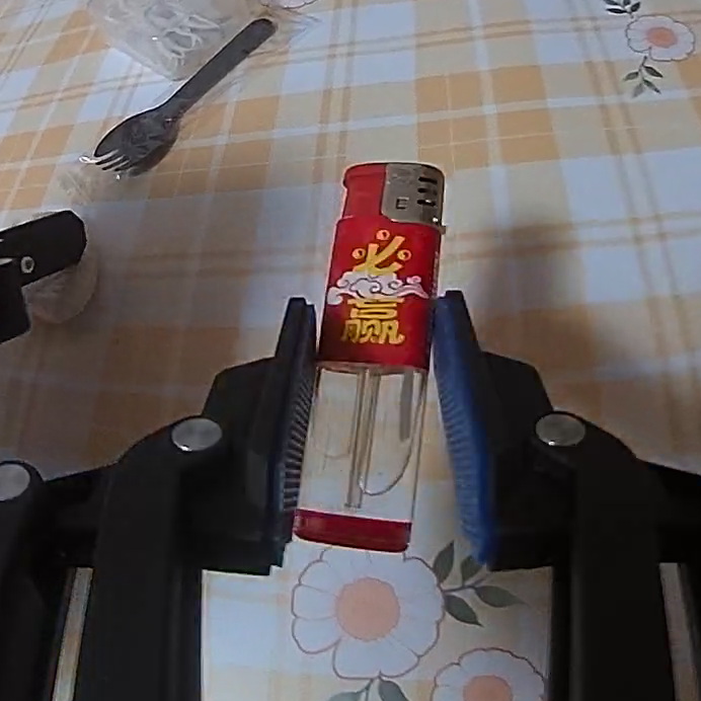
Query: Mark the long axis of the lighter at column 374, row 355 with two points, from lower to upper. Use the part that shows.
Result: column 350, row 547 and column 396, row 161
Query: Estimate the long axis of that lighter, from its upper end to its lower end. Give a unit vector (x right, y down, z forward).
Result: (-0.13, 0.96, -0.24)
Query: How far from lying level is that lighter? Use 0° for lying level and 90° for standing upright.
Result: 8 deg
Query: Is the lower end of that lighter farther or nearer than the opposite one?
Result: nearer
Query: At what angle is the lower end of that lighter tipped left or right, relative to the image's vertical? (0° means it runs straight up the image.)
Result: 7 deg left
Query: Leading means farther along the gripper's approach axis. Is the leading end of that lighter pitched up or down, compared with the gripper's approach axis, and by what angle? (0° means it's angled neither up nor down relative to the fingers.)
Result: 44 deg up
